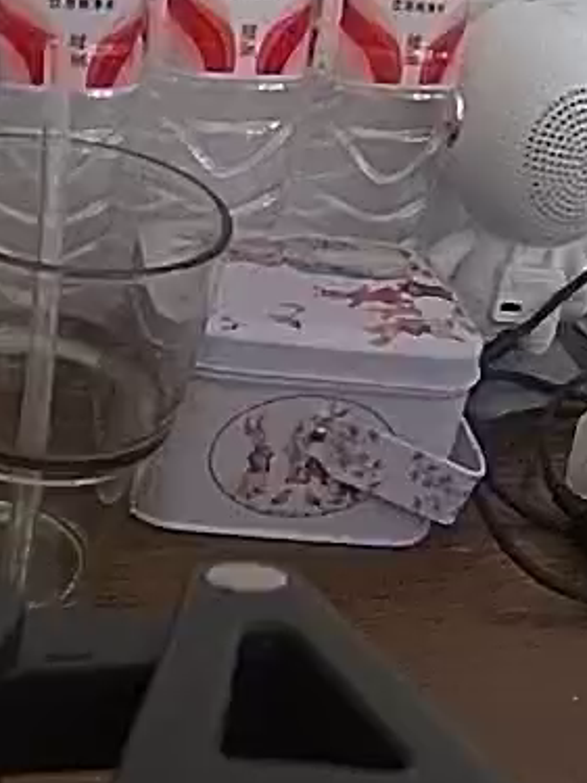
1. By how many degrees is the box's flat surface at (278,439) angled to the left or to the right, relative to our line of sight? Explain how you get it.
Normal (right, down, forward): x=0.22, y=0.47, z=-0.85
Result: to the right by 14 deg
